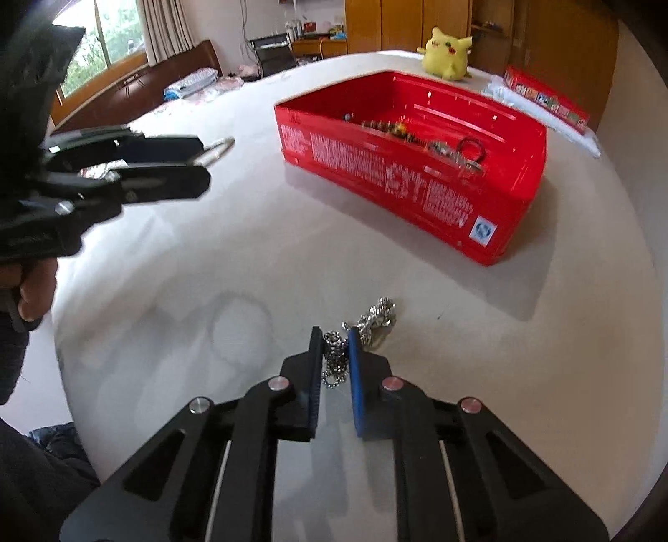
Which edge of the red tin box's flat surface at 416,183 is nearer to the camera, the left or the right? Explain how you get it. Normal (right, down, forward): [-0.67, 0.63, -0.40]
Result: The right edge
